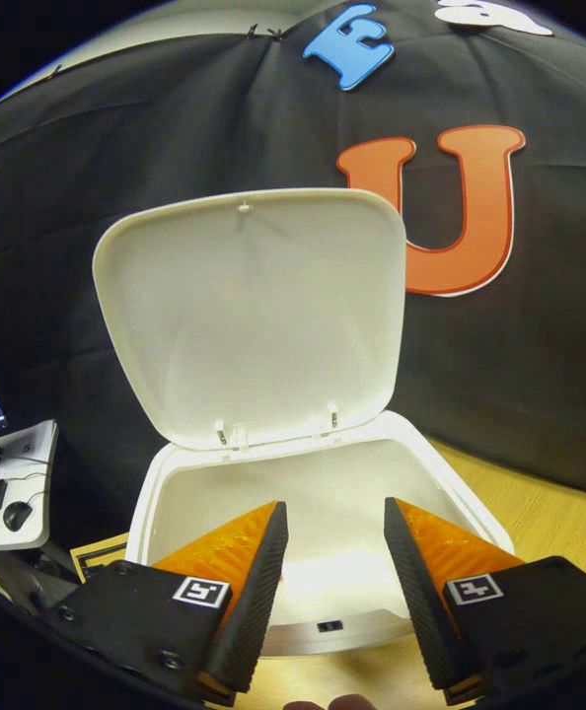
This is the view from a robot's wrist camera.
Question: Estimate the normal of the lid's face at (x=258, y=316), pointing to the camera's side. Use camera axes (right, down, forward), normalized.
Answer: x=0.17, y=0.46, z=-0.87

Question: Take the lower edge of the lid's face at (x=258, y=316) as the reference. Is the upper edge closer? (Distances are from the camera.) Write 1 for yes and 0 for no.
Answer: 1

